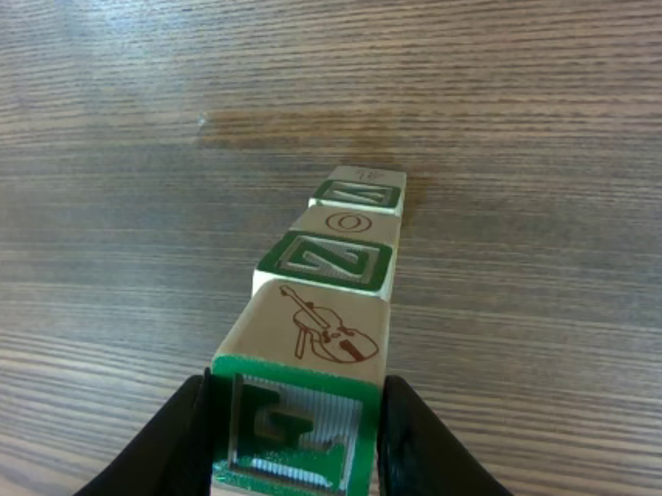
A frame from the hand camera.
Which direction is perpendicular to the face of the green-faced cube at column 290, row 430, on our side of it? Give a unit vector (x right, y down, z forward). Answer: (-0.15, 0.22, -0.96)
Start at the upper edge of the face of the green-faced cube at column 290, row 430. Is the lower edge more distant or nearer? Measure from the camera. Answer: More distant.
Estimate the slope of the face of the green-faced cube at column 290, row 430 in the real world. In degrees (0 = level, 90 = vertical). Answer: 9 degrees.
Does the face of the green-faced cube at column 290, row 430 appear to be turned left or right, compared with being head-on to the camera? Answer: Left.
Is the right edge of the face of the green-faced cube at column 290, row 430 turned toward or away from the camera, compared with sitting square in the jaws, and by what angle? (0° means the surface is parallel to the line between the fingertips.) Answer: Toward by 12 degrees.
